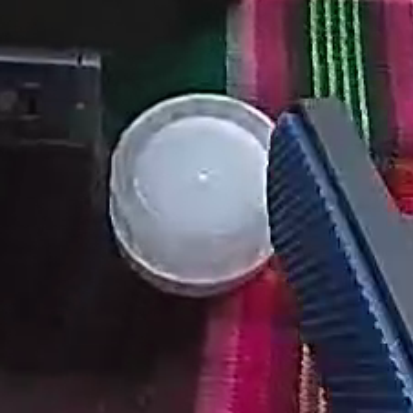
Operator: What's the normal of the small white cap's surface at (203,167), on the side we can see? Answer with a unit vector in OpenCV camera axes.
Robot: (0.03, -0.38, -0.93)
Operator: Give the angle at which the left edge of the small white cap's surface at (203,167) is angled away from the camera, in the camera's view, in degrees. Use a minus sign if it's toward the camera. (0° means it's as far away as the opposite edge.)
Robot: -1
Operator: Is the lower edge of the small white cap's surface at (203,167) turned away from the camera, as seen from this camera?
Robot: No.
